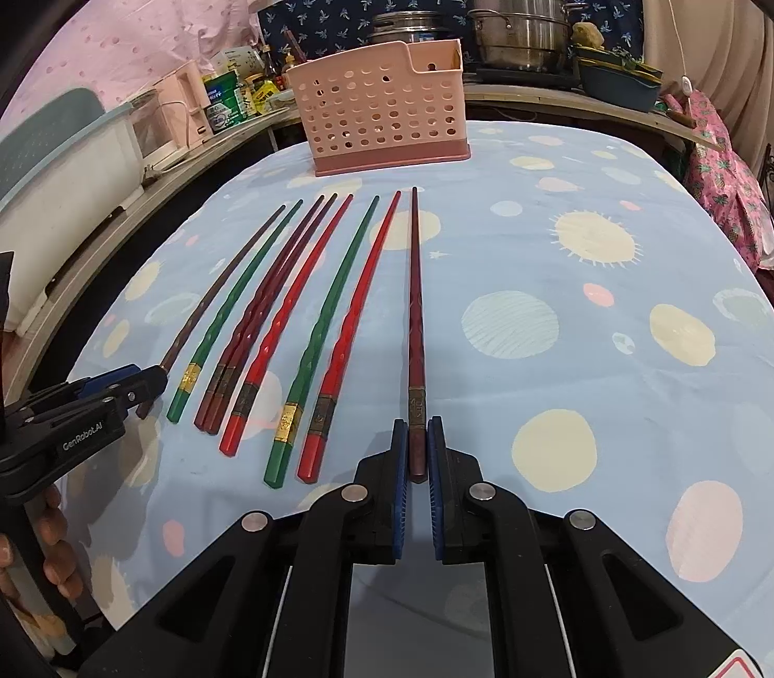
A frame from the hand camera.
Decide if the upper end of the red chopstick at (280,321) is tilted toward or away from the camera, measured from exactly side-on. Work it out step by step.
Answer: Ends: upper (351,194); lower (226,455)
Axis, lower to upper (right, down, forward): (0.18, -0.78, 0.60)
Result: Away from the camera.
